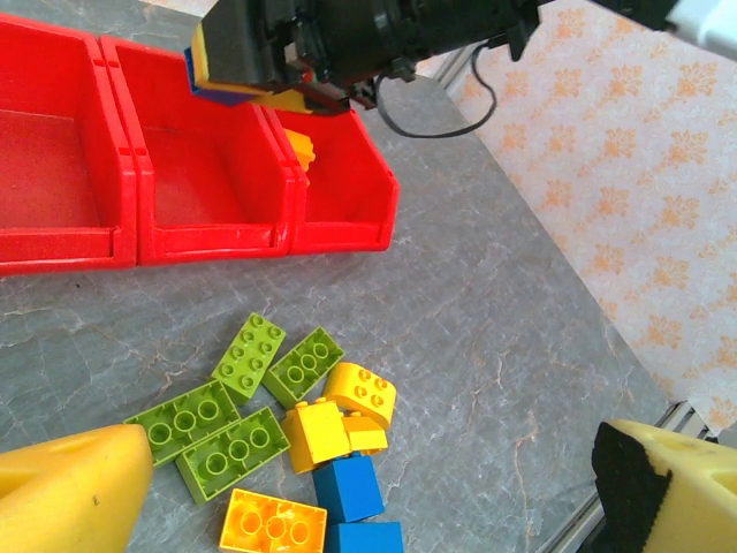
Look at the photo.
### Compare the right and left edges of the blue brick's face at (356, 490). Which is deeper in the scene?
Right.

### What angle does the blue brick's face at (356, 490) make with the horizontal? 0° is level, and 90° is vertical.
2°.

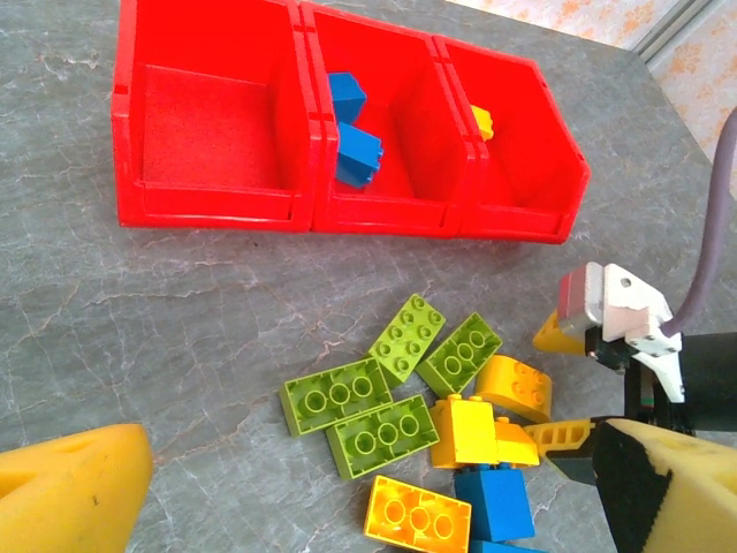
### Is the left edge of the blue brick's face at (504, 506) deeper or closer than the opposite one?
Closer.

